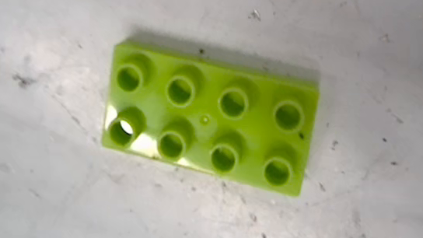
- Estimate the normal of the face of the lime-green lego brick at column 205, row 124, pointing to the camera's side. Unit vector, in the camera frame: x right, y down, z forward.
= [-0.18, 0.28, -0.94]
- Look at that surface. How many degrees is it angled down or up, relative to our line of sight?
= down by 17°
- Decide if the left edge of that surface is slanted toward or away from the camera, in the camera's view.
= away from the camera
